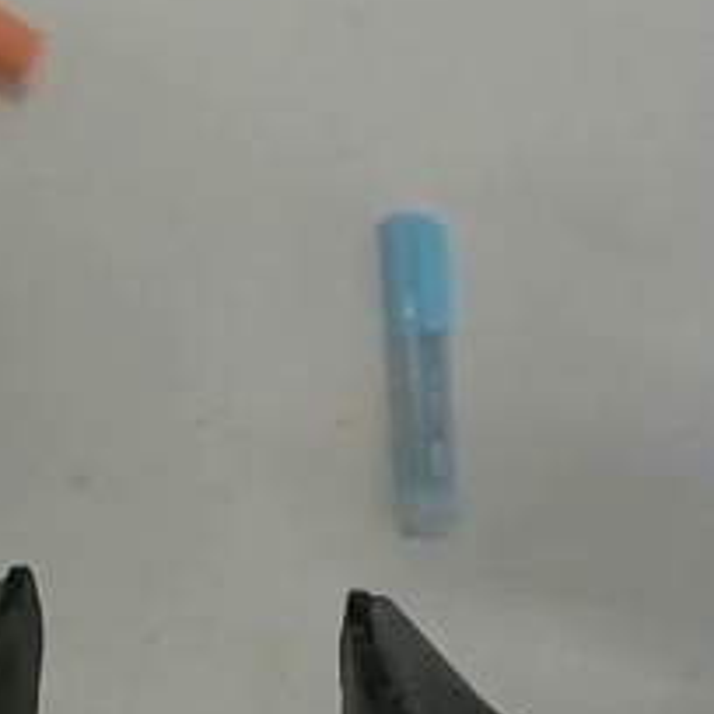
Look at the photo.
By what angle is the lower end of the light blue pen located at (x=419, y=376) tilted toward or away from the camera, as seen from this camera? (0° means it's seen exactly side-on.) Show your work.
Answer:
Ends: lower (x=424, y=537); upper (x=415, y=213)
Axis, upper to lower (right, down, forward): [0.03, 1.00, -0.09]
Result: toward by 4°
